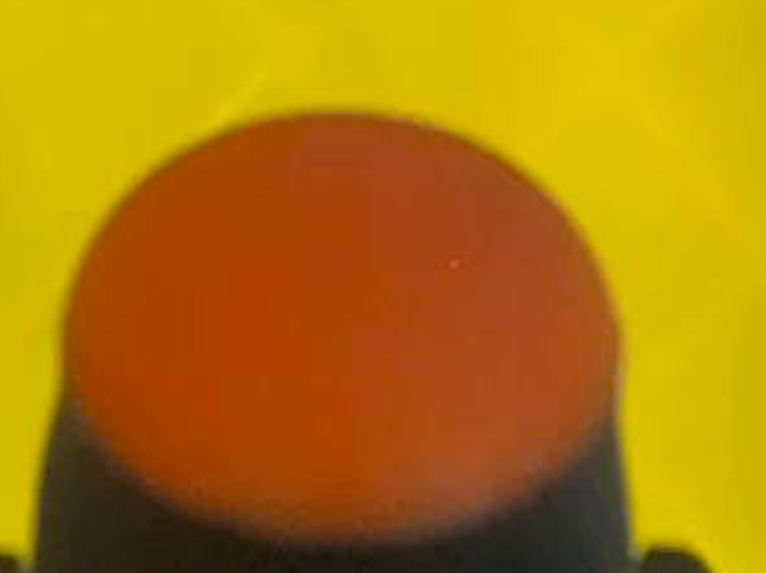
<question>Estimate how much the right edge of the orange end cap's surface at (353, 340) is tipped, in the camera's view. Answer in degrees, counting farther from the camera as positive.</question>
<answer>2</answer>
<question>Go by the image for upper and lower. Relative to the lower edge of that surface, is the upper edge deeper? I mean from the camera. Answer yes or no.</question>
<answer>Yes</answer>
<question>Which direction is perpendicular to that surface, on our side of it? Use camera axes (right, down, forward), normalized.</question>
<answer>(0.04, -0.57, -0.82)</answer>
